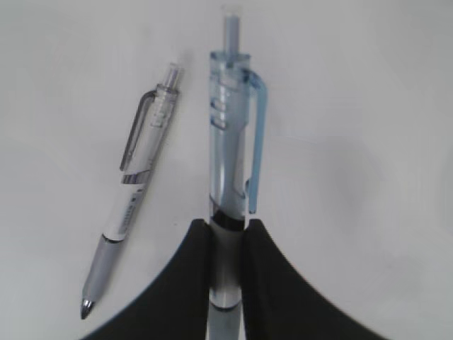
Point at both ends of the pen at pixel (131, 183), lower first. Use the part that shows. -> (85, 319) and (171, 62)
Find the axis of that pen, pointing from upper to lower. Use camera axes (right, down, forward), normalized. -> [-0.36, 0.89, 0.27]
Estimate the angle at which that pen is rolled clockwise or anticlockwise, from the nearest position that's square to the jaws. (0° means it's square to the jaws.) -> Clockwise by 21°.
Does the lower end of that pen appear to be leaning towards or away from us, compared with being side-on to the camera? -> Away from us.
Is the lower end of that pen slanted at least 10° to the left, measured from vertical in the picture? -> Yes.
